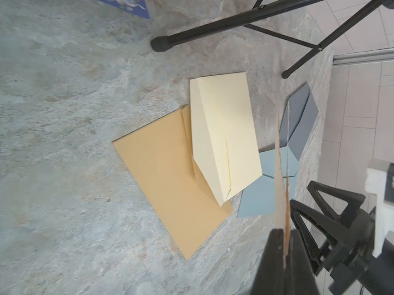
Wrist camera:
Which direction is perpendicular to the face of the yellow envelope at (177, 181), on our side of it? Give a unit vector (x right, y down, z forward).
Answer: [0.53, 0.15, -0.84]
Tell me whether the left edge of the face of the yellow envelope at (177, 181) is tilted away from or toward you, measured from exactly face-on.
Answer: toward me
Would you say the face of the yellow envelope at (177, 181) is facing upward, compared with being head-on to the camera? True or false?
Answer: false
